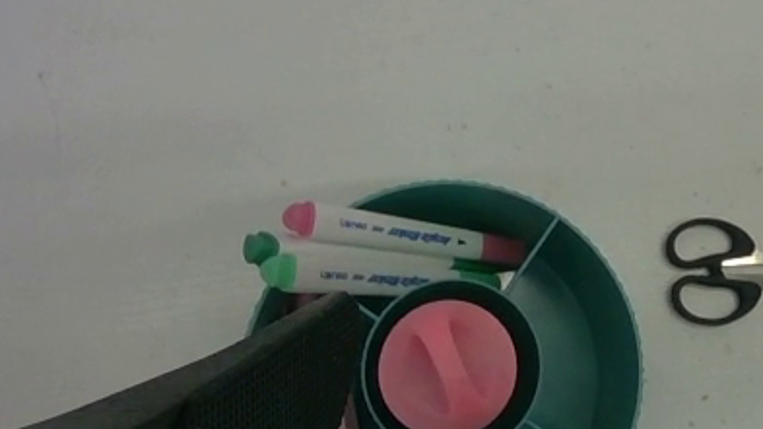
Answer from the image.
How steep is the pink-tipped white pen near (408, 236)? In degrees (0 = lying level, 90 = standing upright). 42°
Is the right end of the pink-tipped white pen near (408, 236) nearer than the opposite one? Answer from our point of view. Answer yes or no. no
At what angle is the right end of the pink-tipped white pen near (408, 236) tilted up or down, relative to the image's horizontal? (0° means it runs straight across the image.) 8° down
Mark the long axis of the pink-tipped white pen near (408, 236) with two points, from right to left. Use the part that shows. (525, 252) and (282, 218)
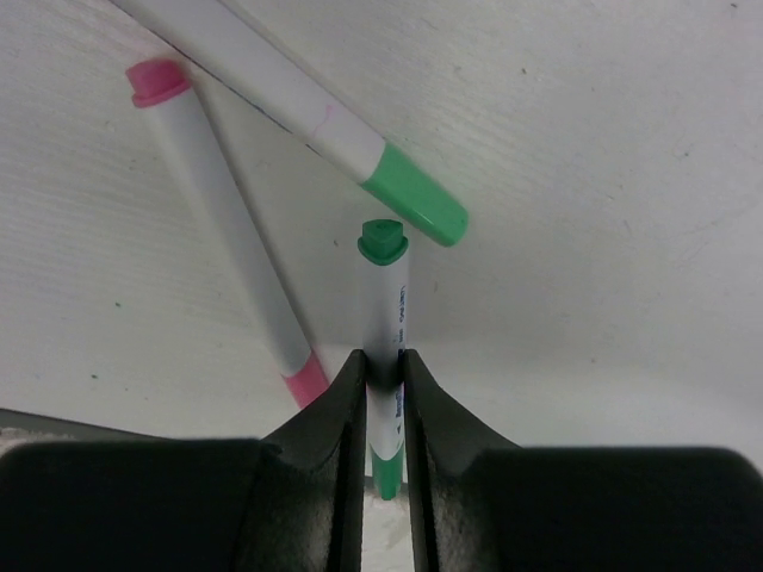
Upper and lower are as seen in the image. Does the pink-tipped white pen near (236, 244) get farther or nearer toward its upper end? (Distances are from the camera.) nearer
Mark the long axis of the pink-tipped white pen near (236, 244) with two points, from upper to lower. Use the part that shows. (144, 61) and (316, 400)
